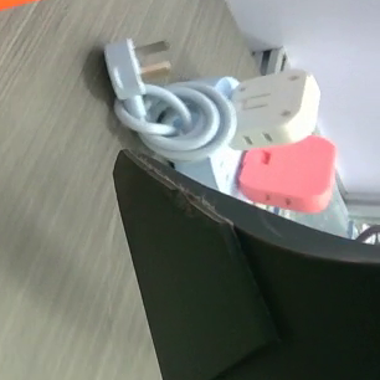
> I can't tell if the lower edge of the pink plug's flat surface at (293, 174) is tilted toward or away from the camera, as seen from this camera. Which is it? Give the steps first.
Normal (right, down, forward): (-0.12, -0.67, -0.74)
Result: Toward
